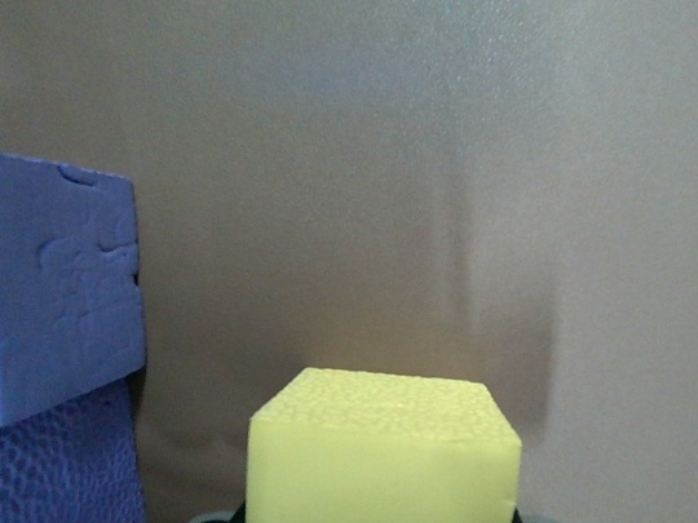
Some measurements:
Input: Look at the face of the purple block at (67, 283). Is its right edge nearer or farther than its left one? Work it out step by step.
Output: Normal (right, down, forward): (0.99, -0.02, -0.13)
Result: farther
